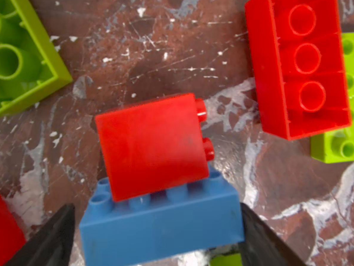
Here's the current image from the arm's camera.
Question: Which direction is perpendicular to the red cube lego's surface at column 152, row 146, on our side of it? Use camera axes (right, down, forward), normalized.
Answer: (0.20, 0.18, -0.96)

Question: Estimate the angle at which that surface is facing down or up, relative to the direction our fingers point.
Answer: up by 24 degrees

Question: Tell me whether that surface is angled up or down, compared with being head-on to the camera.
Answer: down

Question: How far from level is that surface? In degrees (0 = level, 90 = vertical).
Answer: 1 degree

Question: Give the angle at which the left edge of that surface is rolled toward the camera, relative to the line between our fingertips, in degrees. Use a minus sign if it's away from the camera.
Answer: 4

